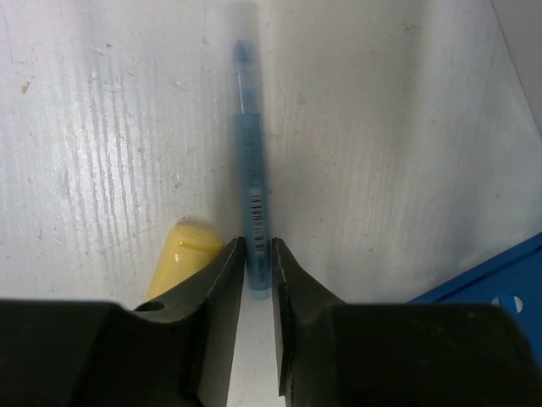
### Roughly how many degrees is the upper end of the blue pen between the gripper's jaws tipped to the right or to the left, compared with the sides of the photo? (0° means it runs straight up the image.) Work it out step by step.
Ends: upper column 242, row 40; lower column 262, row 299
Result: To the left by 5°.

